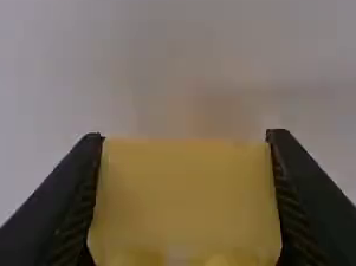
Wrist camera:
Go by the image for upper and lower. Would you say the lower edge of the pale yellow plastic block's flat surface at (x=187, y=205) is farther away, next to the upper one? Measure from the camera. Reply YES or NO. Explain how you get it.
Normal (right, down, forward): (-0.04, -0.30, -0.95)
Result: NO
